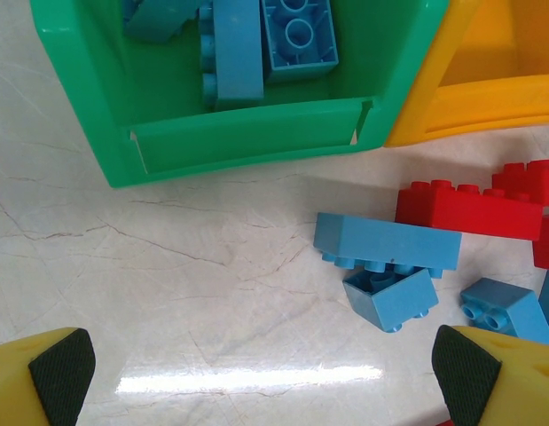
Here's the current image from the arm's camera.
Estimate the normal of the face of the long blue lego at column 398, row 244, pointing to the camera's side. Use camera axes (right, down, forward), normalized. [0.23, 0.04, -0.97]
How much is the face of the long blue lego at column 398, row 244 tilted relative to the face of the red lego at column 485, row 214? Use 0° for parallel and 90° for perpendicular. 0°
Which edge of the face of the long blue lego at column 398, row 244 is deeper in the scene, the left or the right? The right edge
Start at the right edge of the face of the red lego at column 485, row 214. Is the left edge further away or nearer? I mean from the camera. Nearer
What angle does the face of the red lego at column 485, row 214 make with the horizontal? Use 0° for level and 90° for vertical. 1°
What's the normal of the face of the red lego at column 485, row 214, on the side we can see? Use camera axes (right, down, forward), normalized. [0.23, 0.05, -0.97]
